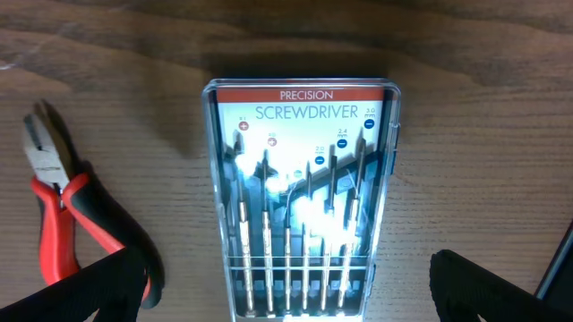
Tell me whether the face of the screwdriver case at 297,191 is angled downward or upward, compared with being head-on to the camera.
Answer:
down
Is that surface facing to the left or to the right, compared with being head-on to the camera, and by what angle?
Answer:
2 degrees right
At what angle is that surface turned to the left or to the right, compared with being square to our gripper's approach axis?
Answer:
0 degrees
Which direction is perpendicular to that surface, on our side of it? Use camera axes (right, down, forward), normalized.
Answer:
(0.00, 0.39, -0.92)
